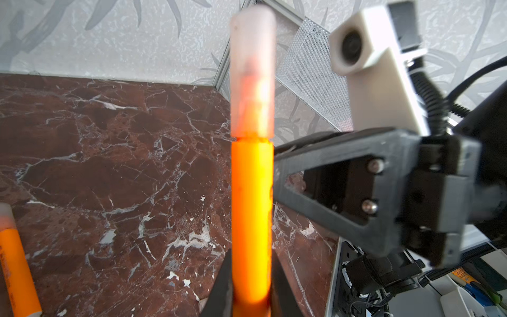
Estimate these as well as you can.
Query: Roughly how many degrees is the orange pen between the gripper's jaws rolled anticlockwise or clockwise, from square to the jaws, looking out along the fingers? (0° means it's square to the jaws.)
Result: 0°
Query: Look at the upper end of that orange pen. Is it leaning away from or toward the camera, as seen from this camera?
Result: toward the camera
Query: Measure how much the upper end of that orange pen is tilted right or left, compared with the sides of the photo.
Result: 0°
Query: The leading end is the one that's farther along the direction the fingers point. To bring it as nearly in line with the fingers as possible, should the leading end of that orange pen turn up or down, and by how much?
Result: turn it down by 70°
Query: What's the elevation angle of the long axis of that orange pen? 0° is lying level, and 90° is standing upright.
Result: 48°
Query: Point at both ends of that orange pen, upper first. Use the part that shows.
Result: (251, 5) and (252, 316)
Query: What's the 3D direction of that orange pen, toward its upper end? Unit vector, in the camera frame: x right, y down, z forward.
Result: (0.00, -0.99, -0.12)
